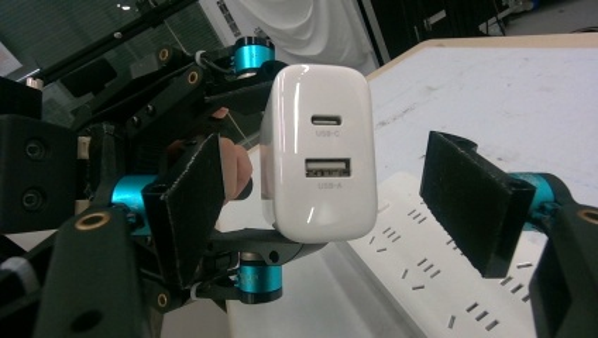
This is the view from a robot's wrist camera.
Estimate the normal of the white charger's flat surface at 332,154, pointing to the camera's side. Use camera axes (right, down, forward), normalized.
(0.16, -0.14, -0.98)
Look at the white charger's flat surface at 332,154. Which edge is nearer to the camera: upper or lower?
lower
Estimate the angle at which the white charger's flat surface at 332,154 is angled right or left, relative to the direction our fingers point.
right by 10 degrees
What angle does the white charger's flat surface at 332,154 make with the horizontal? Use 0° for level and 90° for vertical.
61 degrees
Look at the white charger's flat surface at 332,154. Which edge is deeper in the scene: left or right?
right
